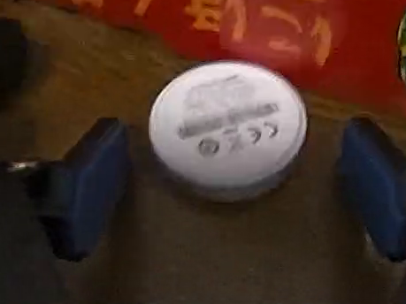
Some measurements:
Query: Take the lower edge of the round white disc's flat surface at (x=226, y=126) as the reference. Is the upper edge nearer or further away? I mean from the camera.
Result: further away
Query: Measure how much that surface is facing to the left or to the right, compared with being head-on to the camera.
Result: 4 deg to the left
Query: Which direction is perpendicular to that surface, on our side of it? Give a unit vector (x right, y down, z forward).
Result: x=-0.08, y=-0.54, z=-0.84
